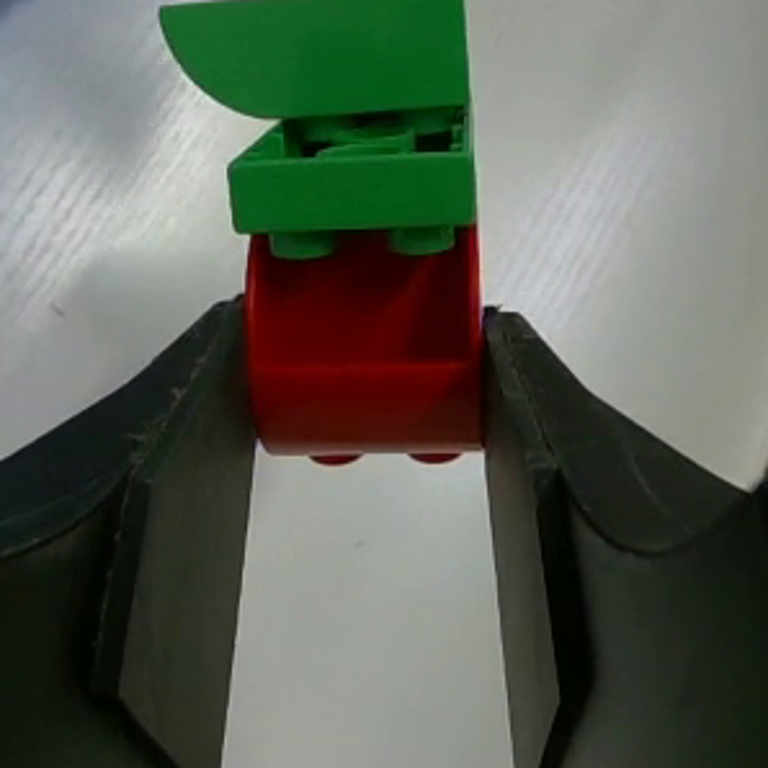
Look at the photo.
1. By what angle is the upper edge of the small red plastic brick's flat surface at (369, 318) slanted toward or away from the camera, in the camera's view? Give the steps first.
Normal (right, down, forward): (-0.09, -0.03, -1.00)
Result: Away by 6 degrees
